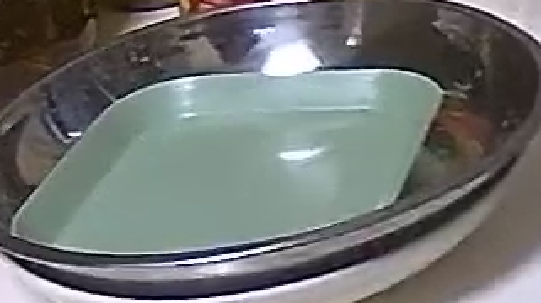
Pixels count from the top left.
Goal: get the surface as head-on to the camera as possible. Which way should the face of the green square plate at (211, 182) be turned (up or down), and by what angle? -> turn it 61° down
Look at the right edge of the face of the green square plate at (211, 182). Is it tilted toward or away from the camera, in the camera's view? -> toward
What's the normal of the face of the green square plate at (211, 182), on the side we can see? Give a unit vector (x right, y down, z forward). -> x=-0.14, y=-0.88, z=-0.46
